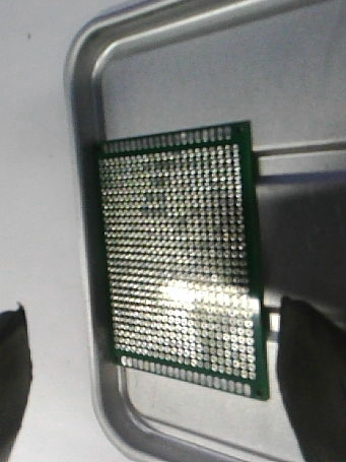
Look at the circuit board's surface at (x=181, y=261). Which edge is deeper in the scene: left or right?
Left.

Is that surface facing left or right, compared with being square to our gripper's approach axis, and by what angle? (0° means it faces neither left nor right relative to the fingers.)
Left by 39 degrees.

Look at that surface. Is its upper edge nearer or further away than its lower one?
Nearer.

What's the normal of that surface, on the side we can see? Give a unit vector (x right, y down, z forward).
(-0.59, 0.14, -0.80)

